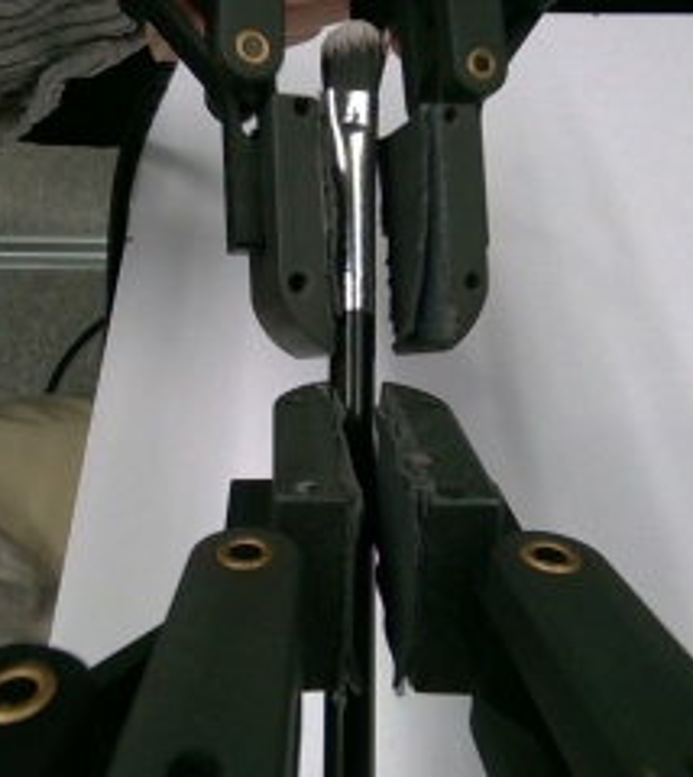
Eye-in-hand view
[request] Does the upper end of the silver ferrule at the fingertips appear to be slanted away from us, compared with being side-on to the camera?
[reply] yes
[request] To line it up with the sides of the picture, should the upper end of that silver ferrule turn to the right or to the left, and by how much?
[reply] turn it 2° to the right
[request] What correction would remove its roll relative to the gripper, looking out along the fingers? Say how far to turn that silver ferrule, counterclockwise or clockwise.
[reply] turn it 1° clockwise
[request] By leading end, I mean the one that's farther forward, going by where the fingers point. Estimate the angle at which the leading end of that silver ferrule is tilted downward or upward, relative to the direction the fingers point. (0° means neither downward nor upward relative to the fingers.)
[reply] 60° upward
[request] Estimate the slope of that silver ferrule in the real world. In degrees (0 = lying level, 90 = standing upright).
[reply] 25°
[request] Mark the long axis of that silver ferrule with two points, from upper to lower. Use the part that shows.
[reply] (353, 87) and (359, 309)
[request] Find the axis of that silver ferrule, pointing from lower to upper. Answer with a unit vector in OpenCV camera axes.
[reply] [-0.02, -0.98, 0.20]
